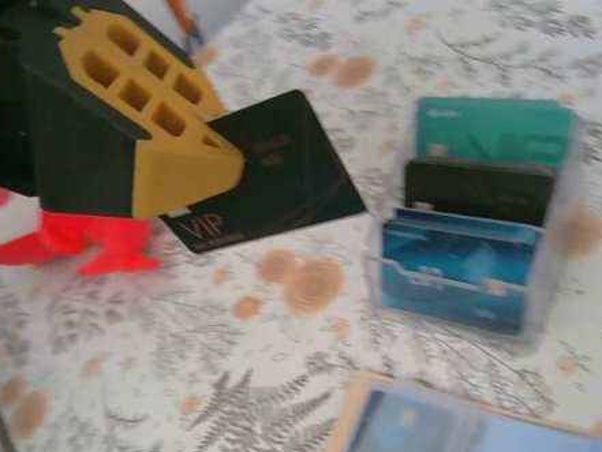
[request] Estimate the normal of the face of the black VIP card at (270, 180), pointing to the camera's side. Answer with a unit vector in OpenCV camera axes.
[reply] (-0.19, 0.66, -0.73)
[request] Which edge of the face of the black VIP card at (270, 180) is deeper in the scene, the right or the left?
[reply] left
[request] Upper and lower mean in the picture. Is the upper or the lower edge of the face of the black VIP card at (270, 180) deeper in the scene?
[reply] lower
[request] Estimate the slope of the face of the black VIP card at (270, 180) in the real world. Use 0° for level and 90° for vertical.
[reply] 78°
